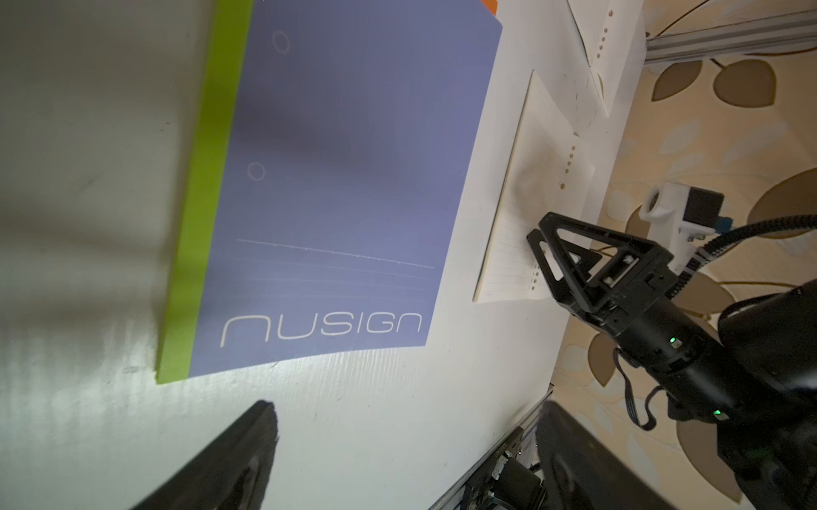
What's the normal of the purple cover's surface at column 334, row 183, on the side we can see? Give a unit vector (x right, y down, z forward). (0.71, 0.26, -0.66)
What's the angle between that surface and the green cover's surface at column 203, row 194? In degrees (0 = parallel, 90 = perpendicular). 1 deg
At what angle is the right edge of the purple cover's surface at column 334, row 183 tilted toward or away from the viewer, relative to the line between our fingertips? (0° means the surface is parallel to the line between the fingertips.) away from the viewer by 45 deg
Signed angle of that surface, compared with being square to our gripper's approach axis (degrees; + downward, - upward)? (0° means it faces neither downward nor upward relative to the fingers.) -6
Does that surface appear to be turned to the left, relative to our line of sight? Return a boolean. false
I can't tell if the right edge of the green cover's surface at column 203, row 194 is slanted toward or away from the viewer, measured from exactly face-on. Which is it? away from the viewer
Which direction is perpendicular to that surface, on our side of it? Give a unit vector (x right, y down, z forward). (0.72, 0.25, -0.64)
